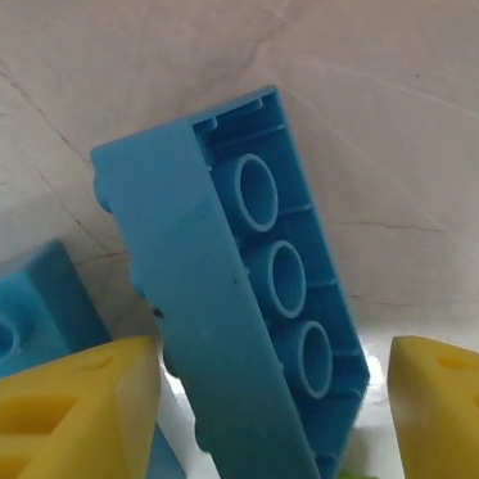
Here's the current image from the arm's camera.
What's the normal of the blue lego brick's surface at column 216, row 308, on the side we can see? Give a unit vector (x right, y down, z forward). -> x=-0.26, y=0.30, z=-0.92
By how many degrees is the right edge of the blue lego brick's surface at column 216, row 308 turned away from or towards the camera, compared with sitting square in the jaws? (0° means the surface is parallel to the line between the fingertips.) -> 12 degrees towards
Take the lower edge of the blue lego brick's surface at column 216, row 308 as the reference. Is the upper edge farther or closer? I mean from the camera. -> closer
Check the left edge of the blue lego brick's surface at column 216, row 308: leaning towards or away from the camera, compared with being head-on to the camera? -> away
